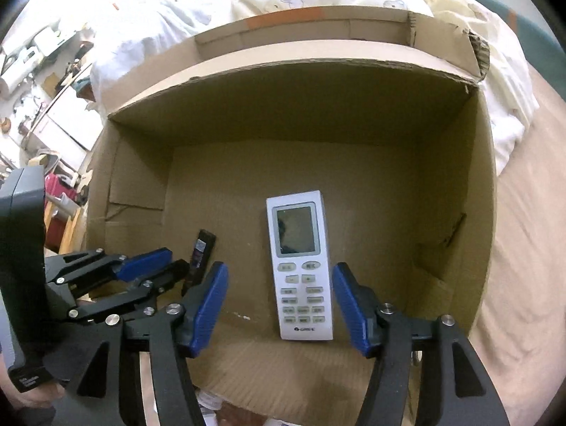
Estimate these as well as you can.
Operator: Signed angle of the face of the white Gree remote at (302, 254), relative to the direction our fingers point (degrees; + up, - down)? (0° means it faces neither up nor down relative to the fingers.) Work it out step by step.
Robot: Normal (right, down, forward): x=-0.30, y=-0.08, z=-0.95
Fingers: x=-0.01, y=-0.26, z=0.96
Result: 20
